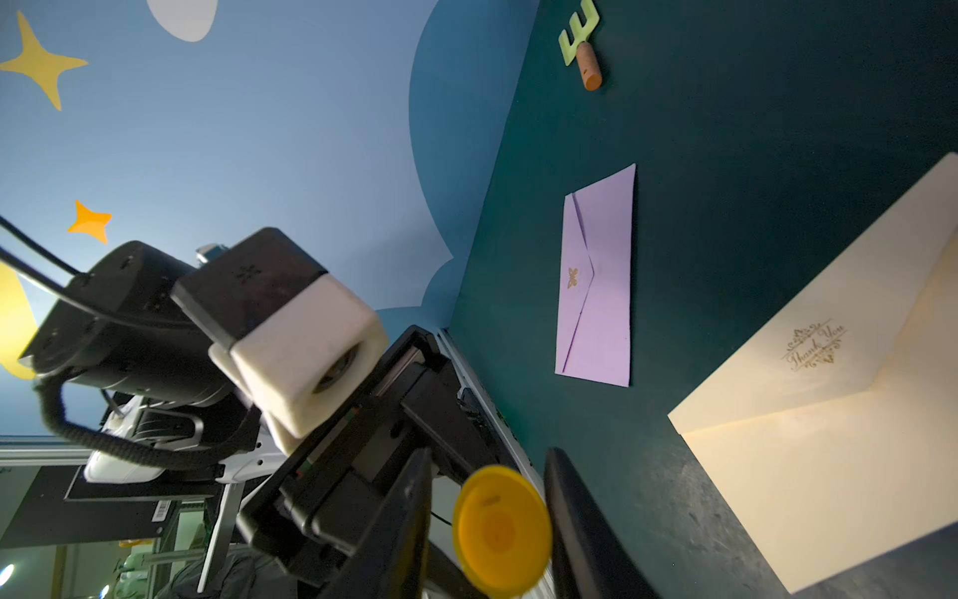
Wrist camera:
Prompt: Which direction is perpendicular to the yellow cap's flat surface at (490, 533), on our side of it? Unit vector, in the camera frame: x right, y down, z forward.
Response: [-0.09, -0.50, -0.86]

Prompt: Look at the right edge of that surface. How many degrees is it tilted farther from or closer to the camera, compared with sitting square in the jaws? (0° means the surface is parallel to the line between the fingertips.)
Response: 5° closer

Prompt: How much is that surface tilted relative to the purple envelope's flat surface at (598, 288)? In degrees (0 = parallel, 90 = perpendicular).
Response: 57°

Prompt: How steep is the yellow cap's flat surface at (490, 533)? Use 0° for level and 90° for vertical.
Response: 57°

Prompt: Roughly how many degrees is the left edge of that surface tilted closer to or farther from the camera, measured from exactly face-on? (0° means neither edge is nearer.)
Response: 4° farther

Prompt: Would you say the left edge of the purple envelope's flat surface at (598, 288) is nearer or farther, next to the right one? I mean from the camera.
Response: Farther

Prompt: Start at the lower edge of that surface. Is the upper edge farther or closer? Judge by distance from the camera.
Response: Farther

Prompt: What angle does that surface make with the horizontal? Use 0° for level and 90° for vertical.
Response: 0°

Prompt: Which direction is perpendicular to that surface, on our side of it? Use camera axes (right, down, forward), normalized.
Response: [-0.88, -0.18, -0.44]

